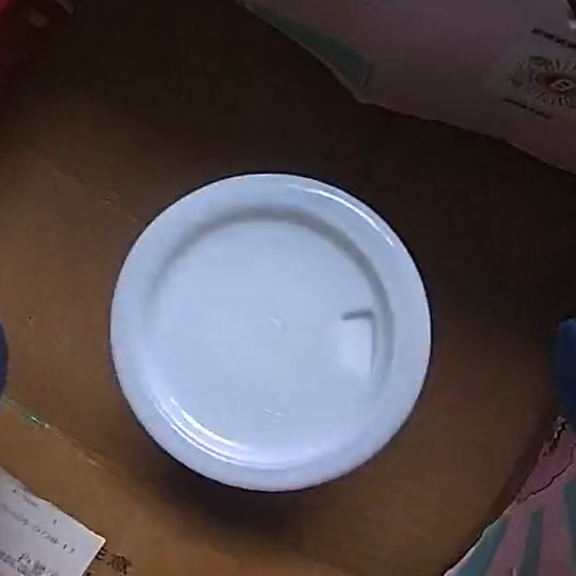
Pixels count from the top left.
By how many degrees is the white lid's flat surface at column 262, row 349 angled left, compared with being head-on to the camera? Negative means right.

9

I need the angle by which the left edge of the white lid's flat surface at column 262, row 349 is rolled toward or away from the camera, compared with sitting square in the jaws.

away by 8 deg

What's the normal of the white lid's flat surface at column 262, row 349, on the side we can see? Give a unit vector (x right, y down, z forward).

(-0.11, 0.04, -0.99)

